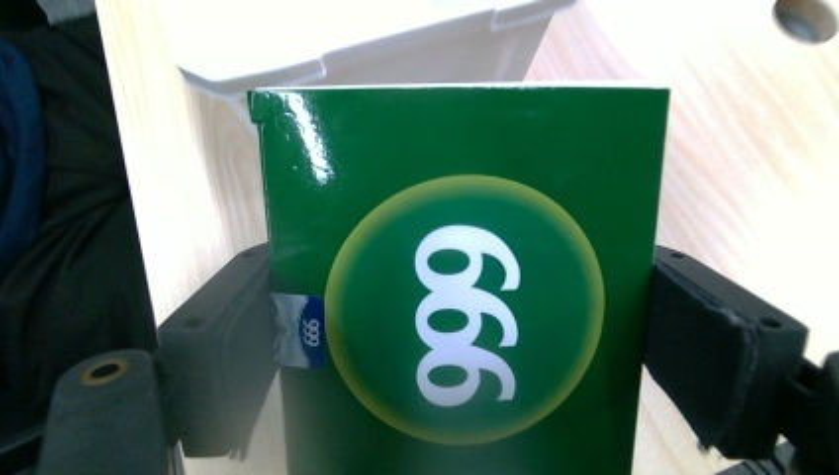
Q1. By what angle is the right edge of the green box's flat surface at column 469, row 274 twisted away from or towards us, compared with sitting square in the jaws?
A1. 1° towards

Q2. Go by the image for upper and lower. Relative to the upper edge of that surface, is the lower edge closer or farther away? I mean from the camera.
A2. Farther away

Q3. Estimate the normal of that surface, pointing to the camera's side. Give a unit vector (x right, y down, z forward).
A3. [-0.02, 0.16, -0.99]

